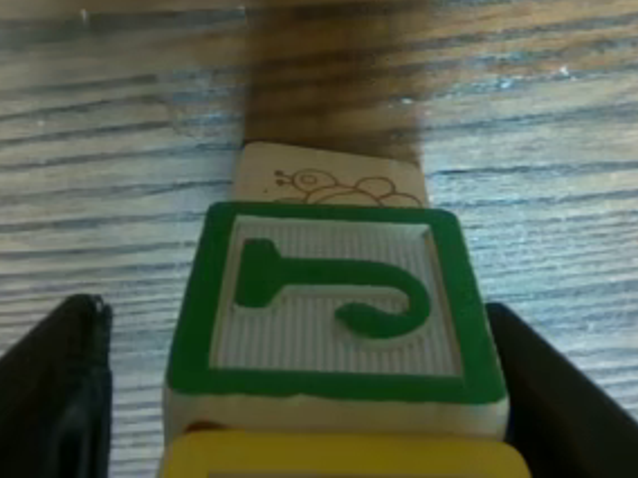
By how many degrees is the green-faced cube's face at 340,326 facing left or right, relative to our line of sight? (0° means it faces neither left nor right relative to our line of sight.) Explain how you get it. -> Normal (right, down, forward): [0.03, -0.79, -0.61]
Result: Right by 4°.
